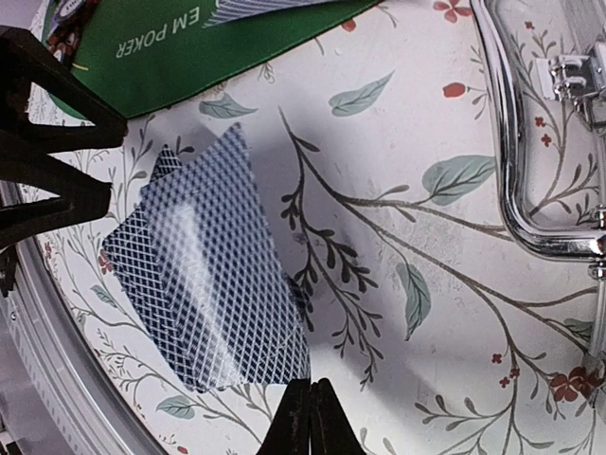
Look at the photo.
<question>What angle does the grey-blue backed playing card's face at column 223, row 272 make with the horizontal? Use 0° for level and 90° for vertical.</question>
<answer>9 deg.</answer>
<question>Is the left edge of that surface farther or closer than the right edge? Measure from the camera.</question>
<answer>Farther.</answer>
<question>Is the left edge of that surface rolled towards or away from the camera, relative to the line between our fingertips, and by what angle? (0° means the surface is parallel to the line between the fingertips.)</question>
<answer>13 deg away.</answer>
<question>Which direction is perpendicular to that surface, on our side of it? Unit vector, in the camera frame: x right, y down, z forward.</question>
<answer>x=-0.23, y=0.04, z=-0.97</answer>
